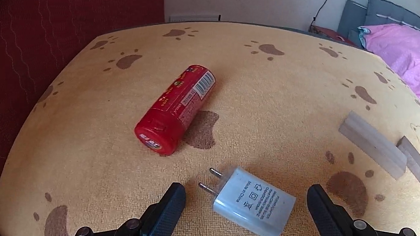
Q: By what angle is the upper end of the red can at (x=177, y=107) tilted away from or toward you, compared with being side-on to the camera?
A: 39 degrees away from me
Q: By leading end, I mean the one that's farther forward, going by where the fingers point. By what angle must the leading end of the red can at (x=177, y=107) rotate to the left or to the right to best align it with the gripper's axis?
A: Turn it 17 degrees to the left
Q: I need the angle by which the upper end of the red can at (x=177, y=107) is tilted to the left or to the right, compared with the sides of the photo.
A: 35 degrees to the right
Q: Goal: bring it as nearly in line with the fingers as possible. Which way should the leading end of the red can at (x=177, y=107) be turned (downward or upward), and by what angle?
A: Turn it 35 degrees downward
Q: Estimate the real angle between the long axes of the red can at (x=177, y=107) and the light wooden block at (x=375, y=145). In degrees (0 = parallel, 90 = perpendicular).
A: 59 degrees
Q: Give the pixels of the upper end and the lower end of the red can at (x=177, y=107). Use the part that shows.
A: (x=206, y=68) and (x=150, y=148)
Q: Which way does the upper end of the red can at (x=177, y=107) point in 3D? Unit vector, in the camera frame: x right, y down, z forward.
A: (0.36, -0.68, 0.63)
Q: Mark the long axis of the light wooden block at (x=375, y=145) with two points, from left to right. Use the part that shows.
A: (x=345, y=119) and (x=404, y=172)
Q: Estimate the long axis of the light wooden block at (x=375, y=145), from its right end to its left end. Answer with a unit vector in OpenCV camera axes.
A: (-0.61, -0.57, 0.55)
